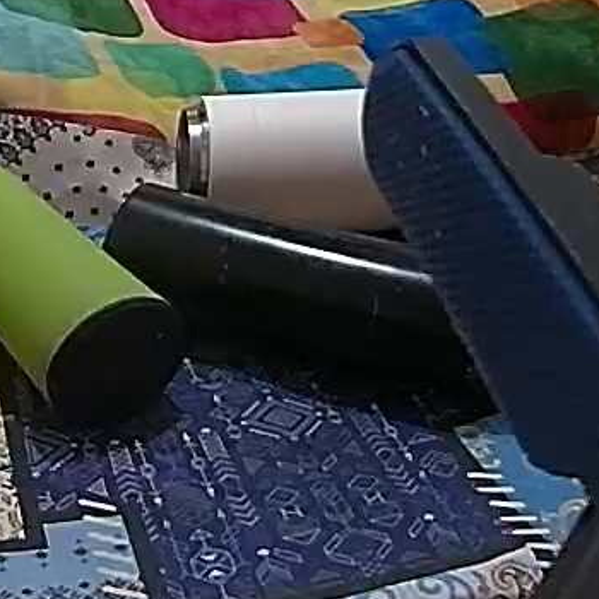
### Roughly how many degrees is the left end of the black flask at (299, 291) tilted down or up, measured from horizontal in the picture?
Up by 19°.

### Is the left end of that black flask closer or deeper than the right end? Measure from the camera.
Deeper.

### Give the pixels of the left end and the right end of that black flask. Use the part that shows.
(110, 222) and (490, 350)

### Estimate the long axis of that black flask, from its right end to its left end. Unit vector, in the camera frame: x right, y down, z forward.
(-0.91, -0.35, 0.24)

